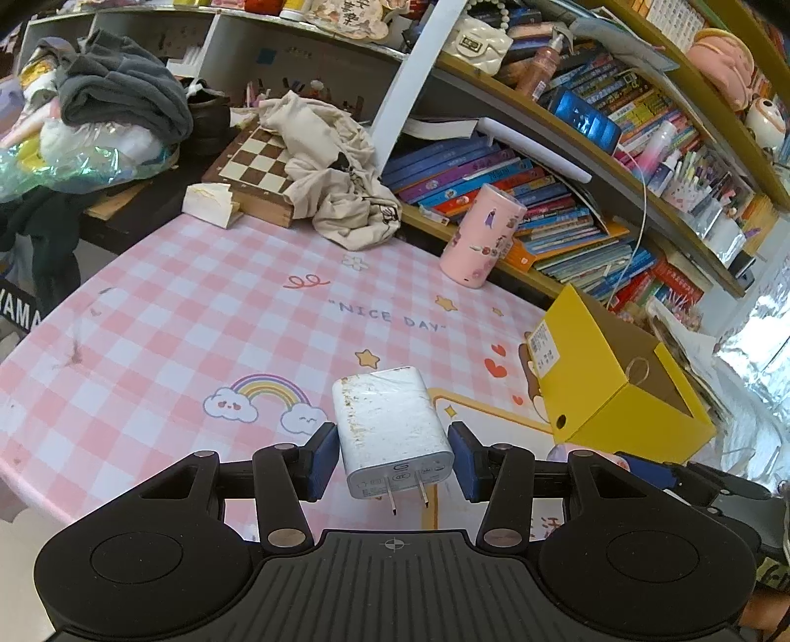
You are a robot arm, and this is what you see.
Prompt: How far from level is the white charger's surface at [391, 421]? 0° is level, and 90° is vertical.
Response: 25°

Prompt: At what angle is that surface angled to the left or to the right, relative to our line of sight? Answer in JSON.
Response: {"direction": "left", "degrees": 2}

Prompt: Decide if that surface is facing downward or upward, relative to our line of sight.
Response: Up

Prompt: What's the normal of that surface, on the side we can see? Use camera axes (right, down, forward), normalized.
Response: (-0.02, -0.80, -0.60)

